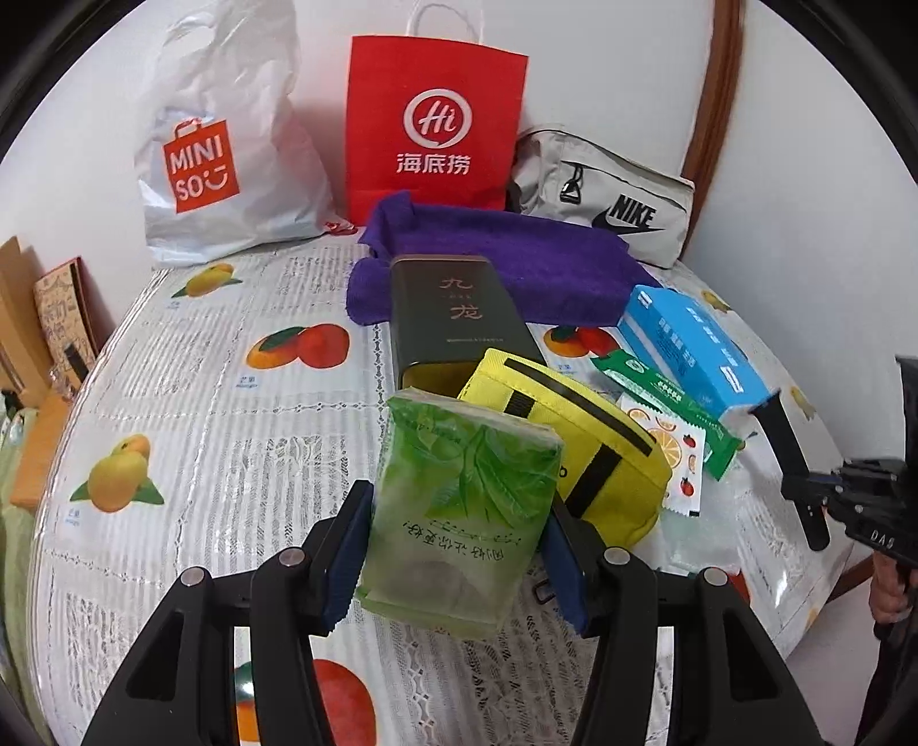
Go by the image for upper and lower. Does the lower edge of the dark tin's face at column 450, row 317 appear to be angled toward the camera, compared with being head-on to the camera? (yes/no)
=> yes
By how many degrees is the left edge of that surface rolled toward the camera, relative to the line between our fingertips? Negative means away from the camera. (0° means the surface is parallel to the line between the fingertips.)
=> 5
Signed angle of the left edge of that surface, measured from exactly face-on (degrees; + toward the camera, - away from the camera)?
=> 10
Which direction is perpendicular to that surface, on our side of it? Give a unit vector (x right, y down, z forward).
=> [0.11, -0.71, -0.70]
